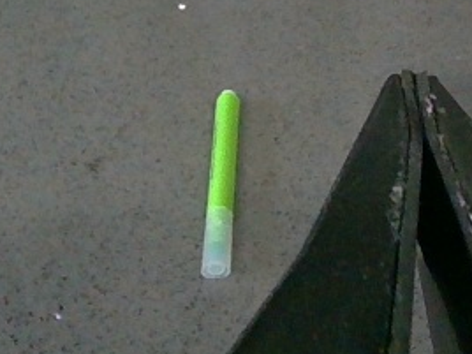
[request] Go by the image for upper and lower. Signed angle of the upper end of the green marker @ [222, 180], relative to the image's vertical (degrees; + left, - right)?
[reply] -4
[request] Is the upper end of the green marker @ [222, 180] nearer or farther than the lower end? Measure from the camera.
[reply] Farther
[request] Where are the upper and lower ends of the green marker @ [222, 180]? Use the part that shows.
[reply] [229, 90] and [215, 277]
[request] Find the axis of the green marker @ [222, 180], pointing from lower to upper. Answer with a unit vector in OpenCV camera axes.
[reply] [0.03, -0.75, 0.66]
